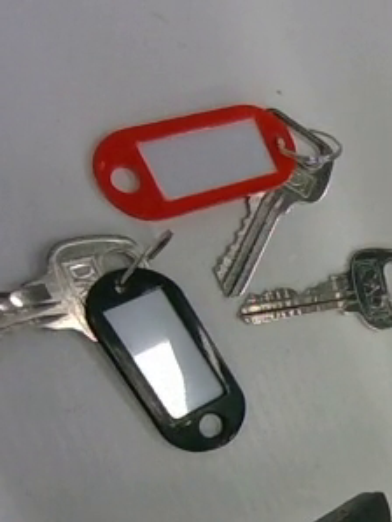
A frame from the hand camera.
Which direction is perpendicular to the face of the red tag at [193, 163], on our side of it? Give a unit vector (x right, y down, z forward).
x=0.18, y=-0.15, z=-0.97
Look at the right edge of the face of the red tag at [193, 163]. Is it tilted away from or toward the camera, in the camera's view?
Away
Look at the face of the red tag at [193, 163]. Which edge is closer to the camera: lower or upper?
Lower
